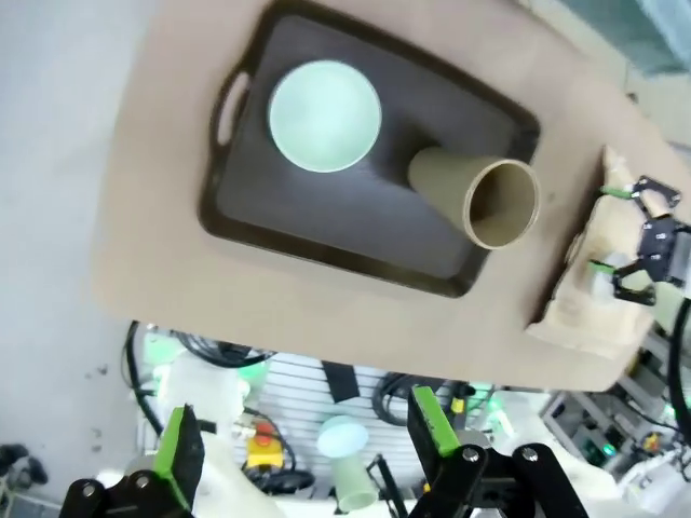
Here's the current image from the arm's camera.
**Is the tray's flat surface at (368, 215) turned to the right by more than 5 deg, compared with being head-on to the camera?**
Yes

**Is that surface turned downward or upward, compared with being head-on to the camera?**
Downward

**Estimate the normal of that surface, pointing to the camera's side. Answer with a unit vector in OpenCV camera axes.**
x=0.23, y=0.39, z=-0.89

